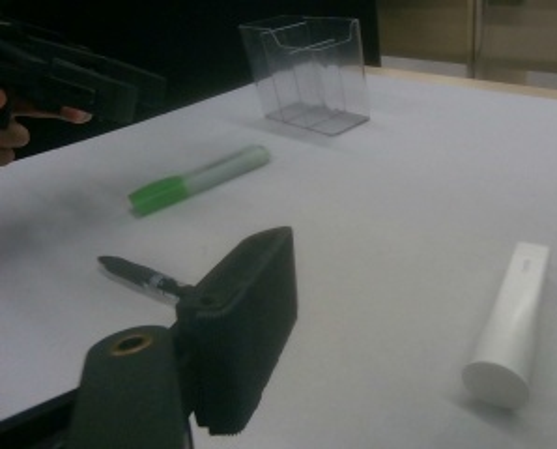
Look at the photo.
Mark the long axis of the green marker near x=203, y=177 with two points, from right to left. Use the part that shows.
x=268, y=151 and x=132, y=206
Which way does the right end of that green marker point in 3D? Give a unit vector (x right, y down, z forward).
x=0.84, y=-0.44, z=0.30
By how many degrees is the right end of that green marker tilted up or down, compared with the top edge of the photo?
up by 22 degrees
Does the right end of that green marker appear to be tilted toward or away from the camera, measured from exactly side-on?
away
